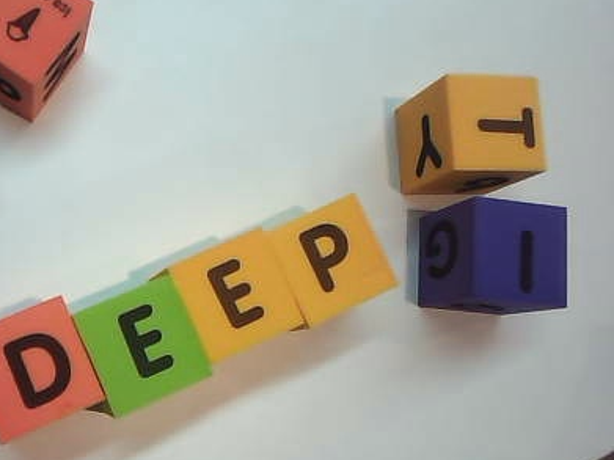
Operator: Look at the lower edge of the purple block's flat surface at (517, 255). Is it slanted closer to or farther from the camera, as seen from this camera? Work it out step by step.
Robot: Normal (right, down, forward): x=0.38, y=-0.19, z=-0.91
Result: closer
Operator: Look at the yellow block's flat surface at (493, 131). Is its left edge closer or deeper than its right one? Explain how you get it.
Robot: Normal (right, down, forward): x=0.38, y=-0.19, z=-0.90
Result: closer
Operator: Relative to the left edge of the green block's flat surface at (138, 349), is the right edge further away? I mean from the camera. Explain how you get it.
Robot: Normal (right, down, forward): x=0.39, y=-0.18, z=-0.90
Result: yes
